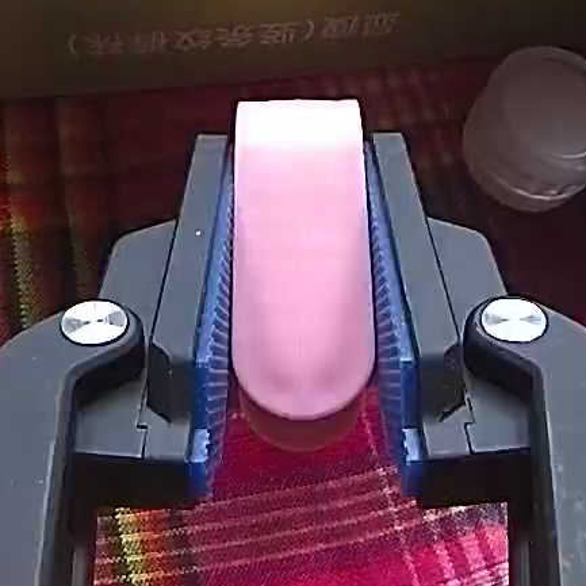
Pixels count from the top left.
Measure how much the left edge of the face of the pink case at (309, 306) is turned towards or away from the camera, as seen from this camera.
Towards the camera by 7 degrees.
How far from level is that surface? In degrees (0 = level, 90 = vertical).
8 degrees.
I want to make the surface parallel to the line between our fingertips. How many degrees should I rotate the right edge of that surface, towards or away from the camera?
Turn it towards the camera by 5 degrees.
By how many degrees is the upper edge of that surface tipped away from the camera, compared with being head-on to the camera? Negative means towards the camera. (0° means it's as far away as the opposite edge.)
8
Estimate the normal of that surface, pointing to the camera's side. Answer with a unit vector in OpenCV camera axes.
x=0.10, y=-0.16, z=-0.98
